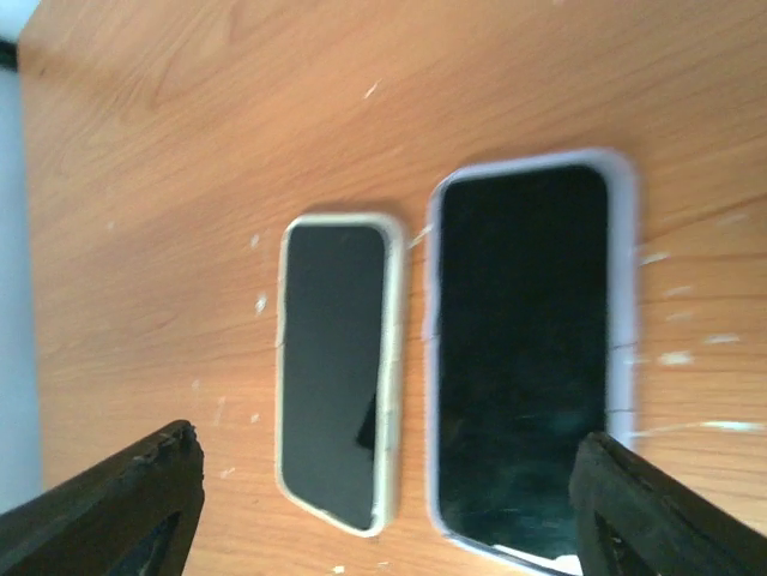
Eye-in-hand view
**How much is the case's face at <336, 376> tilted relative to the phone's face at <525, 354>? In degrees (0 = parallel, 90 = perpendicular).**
1°.

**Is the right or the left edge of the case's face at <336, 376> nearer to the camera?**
Right.

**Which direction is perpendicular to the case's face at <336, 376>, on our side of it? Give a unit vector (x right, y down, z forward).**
x=-0.61, y=0.02, z=-0.79

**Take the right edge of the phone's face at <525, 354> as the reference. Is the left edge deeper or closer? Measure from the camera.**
Deeper.

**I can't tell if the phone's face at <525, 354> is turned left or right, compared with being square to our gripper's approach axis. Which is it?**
Left.

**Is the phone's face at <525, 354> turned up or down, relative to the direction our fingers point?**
Up.

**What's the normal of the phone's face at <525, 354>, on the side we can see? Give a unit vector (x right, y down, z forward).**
x=-0.62, y=0.02, z=-0.78

